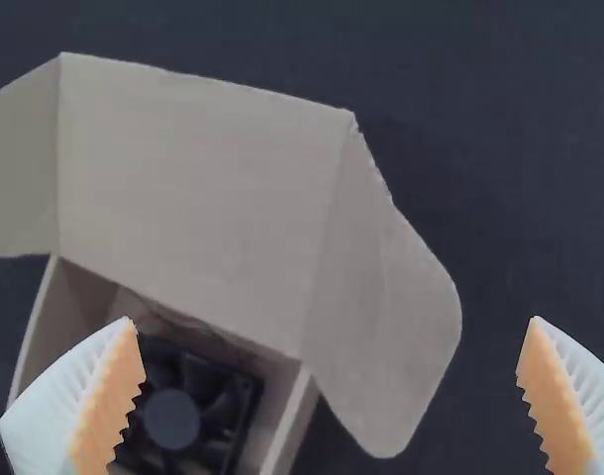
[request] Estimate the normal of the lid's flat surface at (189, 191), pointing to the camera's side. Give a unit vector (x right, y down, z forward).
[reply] [-0.32, 0.39, -0.86]
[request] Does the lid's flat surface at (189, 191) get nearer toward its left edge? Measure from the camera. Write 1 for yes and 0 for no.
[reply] 0
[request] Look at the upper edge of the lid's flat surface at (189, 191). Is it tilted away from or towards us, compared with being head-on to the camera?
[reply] Towards
